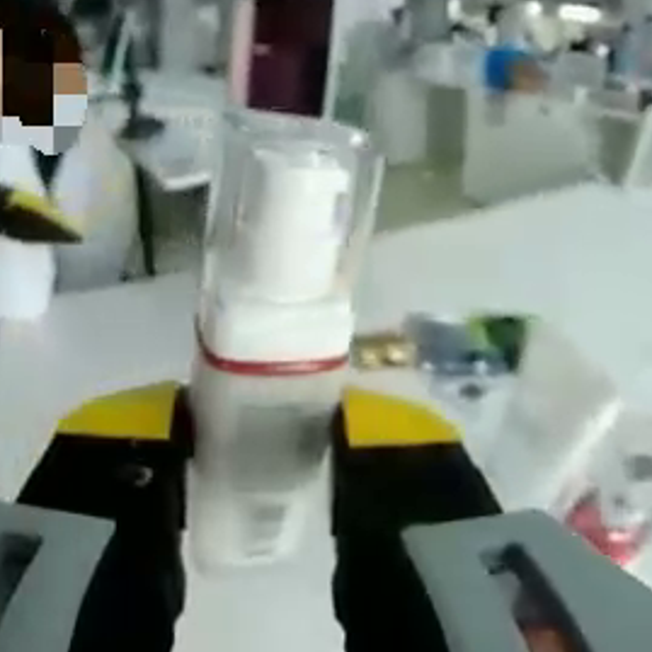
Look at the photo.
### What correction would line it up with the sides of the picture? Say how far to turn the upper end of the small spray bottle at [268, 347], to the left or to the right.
turn it 7° left

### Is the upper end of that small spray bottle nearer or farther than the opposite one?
nearer

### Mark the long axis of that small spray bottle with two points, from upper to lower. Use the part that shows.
[295, 117] and [238, 572]

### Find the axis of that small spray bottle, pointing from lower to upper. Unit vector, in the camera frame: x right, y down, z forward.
x=0.14, y=-0.84, z=-0.52

